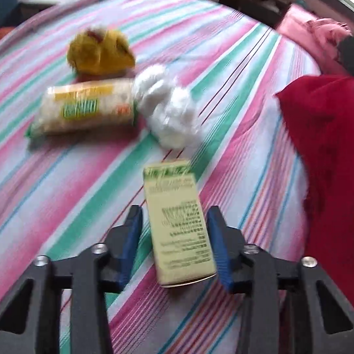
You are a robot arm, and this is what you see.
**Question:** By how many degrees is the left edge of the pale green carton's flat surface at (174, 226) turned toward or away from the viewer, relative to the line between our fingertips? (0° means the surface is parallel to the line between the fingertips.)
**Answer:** 5 deg toward

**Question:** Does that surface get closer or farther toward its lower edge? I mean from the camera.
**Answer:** closer

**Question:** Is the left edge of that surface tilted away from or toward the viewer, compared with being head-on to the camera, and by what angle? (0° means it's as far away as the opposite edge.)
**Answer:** 6 deg toward

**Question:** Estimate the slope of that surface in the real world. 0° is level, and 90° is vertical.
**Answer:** 2 deg

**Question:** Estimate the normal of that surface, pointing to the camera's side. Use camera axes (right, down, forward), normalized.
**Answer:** (0.11, -0.43, -0.90)

